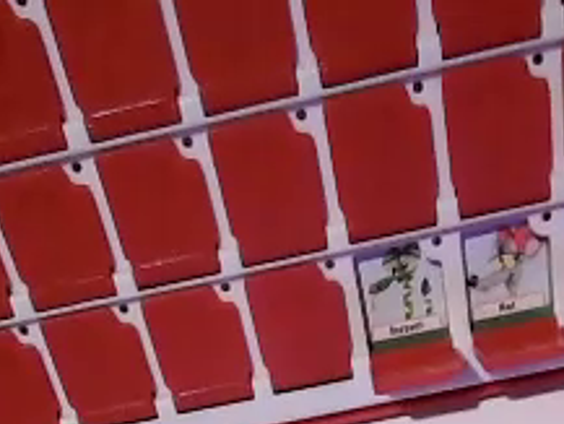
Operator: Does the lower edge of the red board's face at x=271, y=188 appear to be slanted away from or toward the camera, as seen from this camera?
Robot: Away
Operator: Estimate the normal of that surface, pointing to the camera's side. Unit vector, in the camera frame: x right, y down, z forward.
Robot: [0.02, 0.22, -0.98]
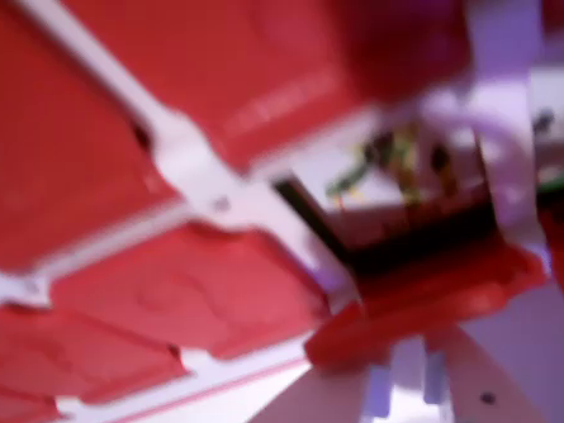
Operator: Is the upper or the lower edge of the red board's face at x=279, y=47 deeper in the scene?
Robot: Lower
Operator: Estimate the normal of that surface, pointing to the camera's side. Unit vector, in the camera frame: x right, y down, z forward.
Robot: [0.08, 0.73, -0.68]
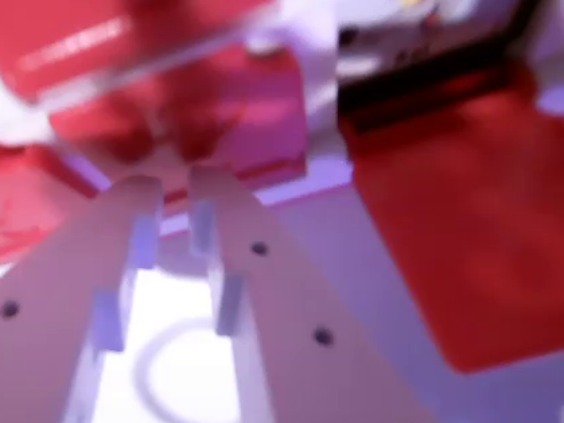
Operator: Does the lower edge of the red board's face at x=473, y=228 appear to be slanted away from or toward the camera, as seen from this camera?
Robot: Toward
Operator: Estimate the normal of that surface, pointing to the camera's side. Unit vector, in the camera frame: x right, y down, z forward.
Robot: [-0.08, -0.40, -0.91]
